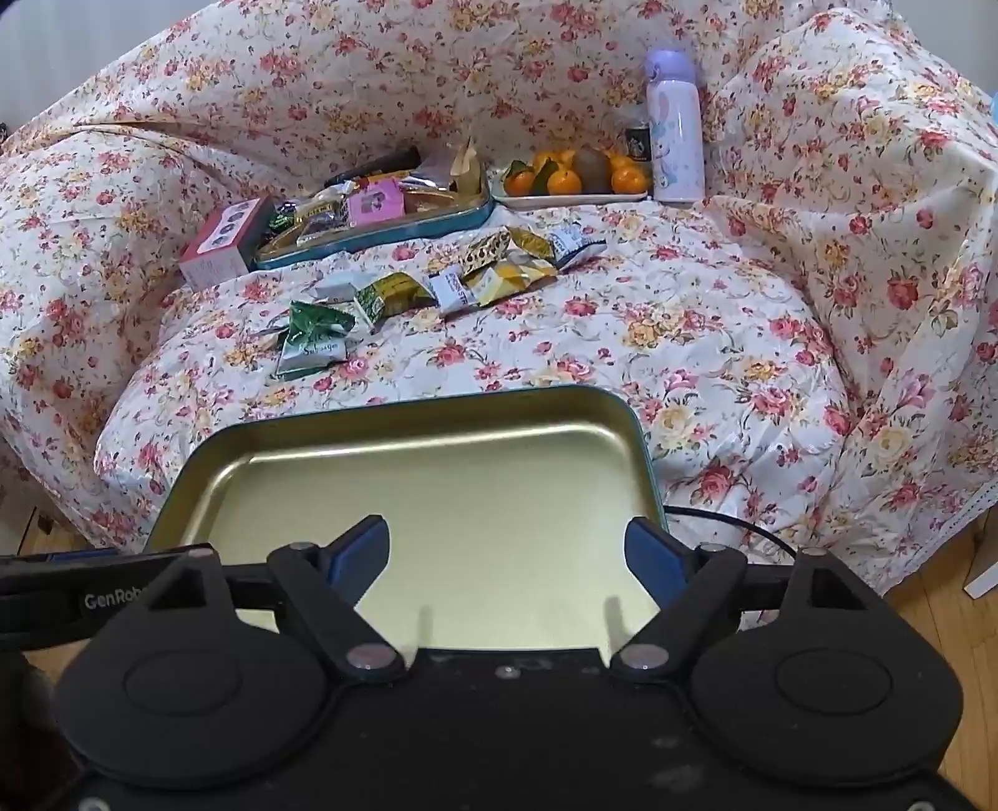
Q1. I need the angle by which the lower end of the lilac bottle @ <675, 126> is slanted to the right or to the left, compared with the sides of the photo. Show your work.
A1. Ends: lower <679, 205>; upper <666, 48>
Result: right by 5 deg

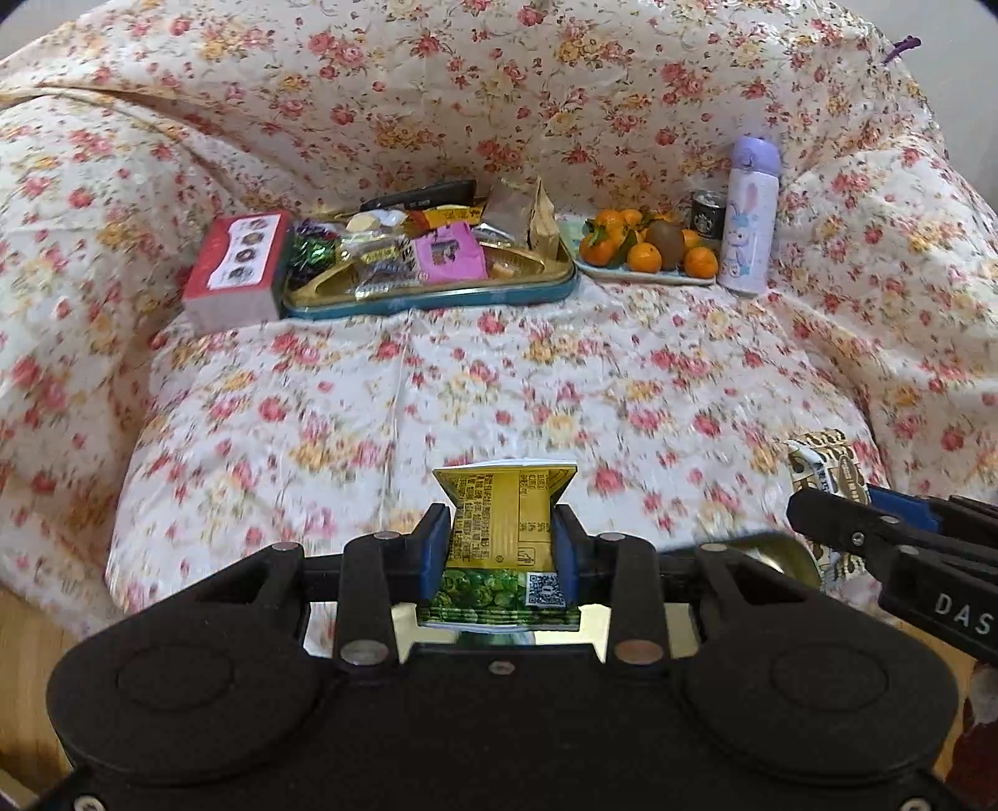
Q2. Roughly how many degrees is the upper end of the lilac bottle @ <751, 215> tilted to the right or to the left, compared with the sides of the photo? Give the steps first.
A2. Ends: upper <758, 139>; lower <740, 292>
Result: right by 7 deg

